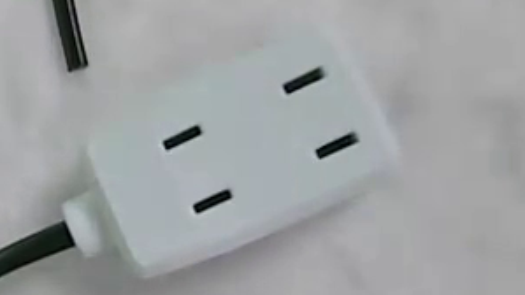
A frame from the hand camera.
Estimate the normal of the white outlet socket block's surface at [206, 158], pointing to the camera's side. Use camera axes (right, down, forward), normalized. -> x=0.11, y=-0.11, z=-0.99
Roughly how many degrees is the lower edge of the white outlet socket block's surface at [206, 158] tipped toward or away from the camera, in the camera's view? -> Toward by 6 degrees
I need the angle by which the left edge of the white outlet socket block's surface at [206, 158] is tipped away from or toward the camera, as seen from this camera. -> Toward by 3 degrees
